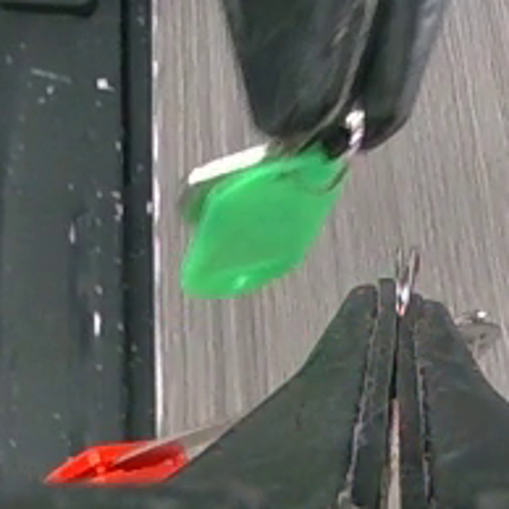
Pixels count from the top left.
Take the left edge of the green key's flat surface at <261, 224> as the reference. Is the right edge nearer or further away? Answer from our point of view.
Further away.
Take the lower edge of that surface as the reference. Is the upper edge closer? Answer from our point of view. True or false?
True.
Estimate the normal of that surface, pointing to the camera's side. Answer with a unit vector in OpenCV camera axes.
x=0.11, y=0.79, z=-0.60
